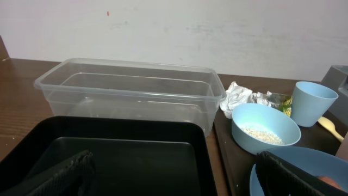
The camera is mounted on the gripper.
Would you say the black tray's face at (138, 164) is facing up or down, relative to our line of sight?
up
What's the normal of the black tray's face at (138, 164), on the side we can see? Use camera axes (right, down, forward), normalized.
x=0.08, y=-0.85, z=-0.53
